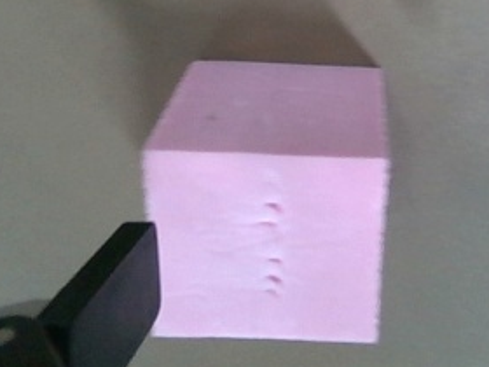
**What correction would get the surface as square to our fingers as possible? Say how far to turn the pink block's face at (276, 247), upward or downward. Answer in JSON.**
{"turn": "up", "degrees": 13}

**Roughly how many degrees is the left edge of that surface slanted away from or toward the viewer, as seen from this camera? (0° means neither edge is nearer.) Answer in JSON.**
{"direction": "away", "degrees": 7}

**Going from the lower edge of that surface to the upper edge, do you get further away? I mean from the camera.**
no

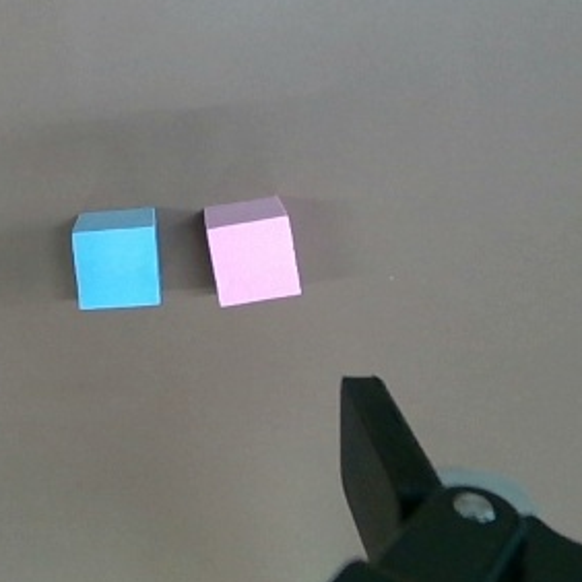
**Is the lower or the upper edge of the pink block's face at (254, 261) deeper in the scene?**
the lower edge

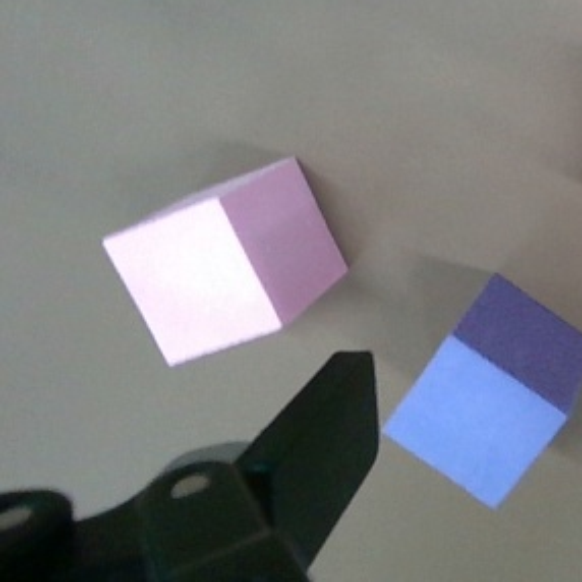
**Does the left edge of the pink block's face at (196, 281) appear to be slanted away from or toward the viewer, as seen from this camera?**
away

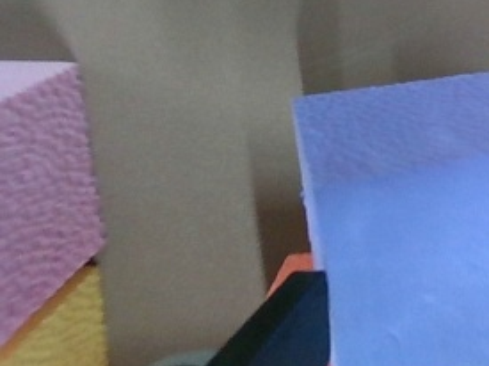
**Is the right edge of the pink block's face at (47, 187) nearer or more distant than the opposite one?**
more distant

